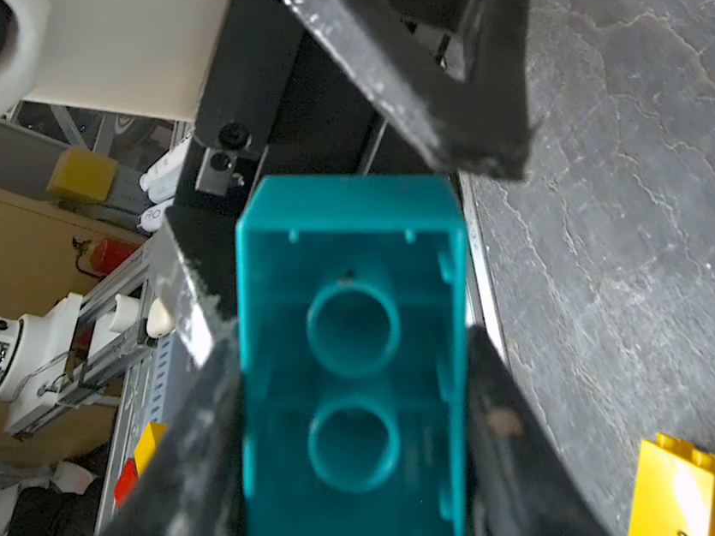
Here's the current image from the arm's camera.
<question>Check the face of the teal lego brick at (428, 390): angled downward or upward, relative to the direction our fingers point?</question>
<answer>upward</answer>
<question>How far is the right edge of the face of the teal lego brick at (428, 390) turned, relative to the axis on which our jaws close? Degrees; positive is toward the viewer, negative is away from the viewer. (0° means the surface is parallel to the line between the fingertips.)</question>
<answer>0</answer>
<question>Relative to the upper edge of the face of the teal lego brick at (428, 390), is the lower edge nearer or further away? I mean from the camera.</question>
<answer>further away</answer>
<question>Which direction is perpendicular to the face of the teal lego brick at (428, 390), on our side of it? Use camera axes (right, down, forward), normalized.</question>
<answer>[-0.02, 0.22, -0.97]</answer>
